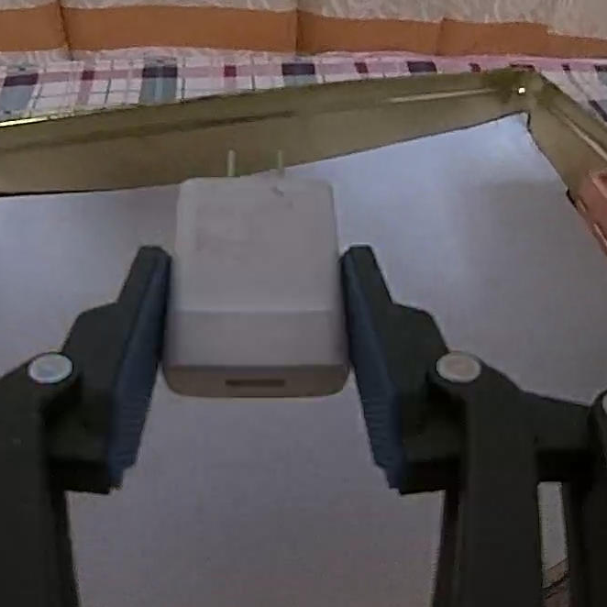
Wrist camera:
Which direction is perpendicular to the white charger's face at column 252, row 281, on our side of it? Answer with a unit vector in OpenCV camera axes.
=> x=0.09, y=-0.42, z=-0.90
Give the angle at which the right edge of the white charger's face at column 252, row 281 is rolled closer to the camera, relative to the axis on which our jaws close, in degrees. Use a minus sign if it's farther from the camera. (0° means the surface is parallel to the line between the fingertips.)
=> 0
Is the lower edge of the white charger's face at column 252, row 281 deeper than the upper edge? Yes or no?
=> no
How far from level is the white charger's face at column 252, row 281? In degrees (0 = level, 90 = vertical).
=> 13 degrees
